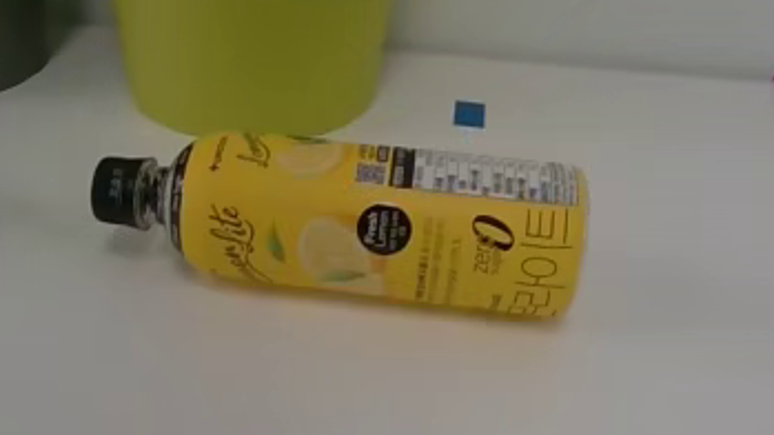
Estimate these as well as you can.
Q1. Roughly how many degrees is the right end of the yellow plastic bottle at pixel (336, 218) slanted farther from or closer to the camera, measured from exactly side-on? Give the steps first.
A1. Ends: right (583, 248); left (93, 189)
Axis, left to right (right, down, forward): (0.99, 0.12, -0.06)
Result: Closer by 7°.

